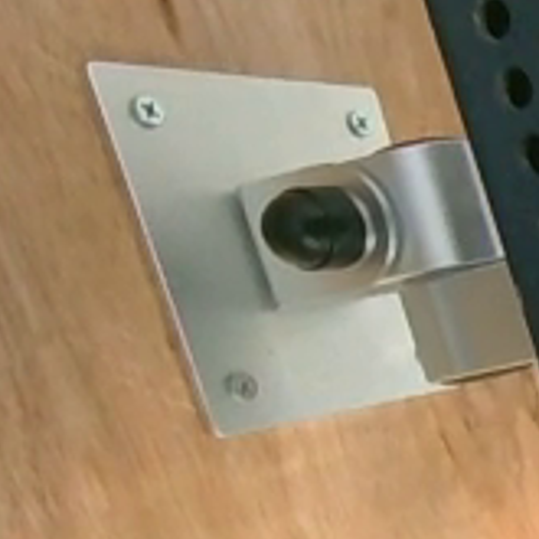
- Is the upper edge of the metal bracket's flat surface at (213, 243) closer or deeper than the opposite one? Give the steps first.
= Normal (right, down, forward): (0.66, -0.23, -0.72)
Result: Deeper.
